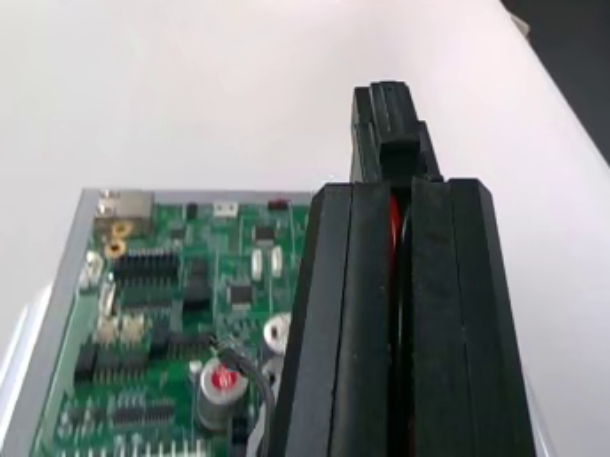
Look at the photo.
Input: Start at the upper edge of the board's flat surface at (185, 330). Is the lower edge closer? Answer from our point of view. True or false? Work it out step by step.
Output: Normal (right, down, forward): [0.11, -0.69, -0.71]
Result: true
